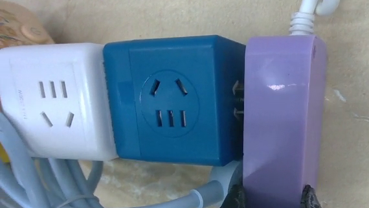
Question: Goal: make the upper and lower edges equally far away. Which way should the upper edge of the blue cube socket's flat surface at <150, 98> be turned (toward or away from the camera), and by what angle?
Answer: Turn it away from the camera by 5°

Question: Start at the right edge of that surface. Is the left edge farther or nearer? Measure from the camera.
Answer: Farther

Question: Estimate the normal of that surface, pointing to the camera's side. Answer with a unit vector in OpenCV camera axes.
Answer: [-0.49, 0.09, -0.87]

